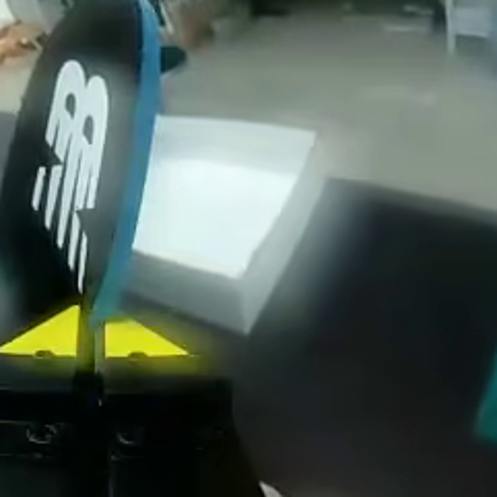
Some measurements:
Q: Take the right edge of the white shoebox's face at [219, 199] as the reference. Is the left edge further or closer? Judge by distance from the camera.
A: Further.
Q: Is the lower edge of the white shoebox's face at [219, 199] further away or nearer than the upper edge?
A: Nearer.
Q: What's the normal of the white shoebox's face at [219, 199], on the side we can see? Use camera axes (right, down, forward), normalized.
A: x=-0.15, y=-0.69, z=-0.71
